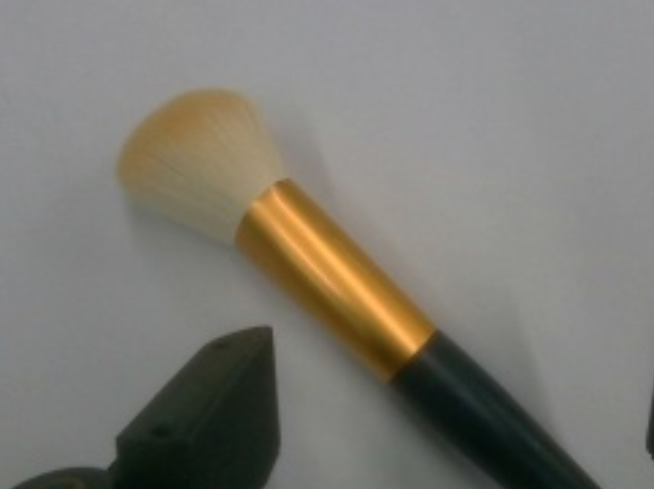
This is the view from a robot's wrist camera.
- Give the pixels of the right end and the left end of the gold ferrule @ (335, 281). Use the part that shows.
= (411, 355) and (255, 203)
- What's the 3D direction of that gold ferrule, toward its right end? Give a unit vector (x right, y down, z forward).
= (0.70, 0.68, -0.21)
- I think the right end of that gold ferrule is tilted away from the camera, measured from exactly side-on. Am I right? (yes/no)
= No.
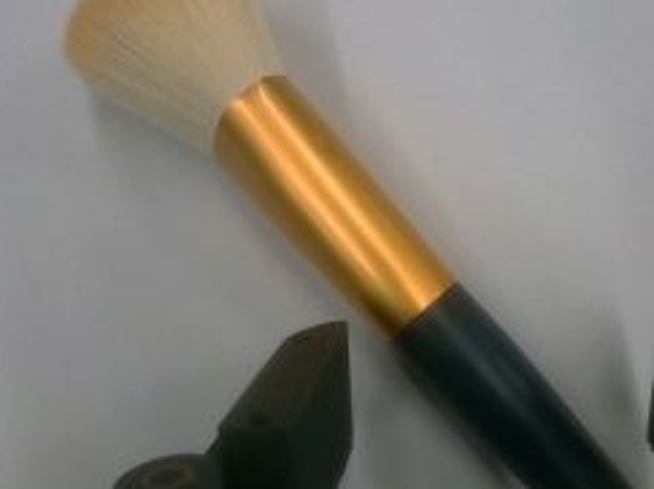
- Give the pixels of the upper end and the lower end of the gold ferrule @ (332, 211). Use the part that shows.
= (236, 99) and (419, 311)
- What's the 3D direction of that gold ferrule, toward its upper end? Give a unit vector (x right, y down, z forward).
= (-0.64, -0.75, 0.17)
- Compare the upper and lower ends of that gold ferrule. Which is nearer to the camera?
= Lower.
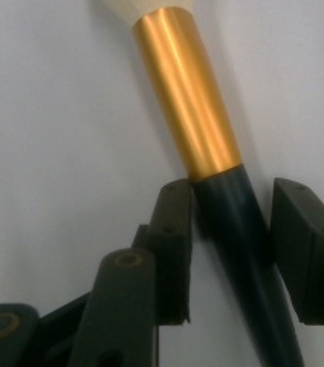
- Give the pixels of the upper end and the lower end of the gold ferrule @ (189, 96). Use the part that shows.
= (161, 9) and (215, 174)
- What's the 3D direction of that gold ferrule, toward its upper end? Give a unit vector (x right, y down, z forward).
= (-0.32, -0.95, -0.03)
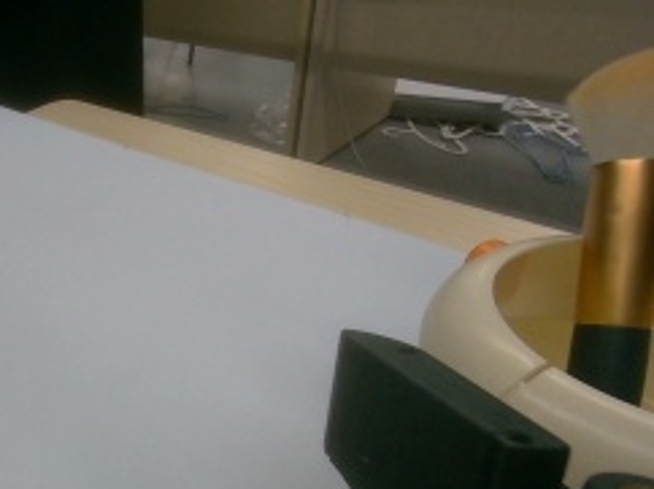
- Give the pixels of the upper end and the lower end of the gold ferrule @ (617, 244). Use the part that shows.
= (624, 160) and (611, 325)
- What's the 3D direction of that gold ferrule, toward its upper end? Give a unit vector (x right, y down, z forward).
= (0.02, -1.00, 0.09)
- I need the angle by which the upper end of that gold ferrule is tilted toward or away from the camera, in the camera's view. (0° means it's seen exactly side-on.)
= Away by 5°.
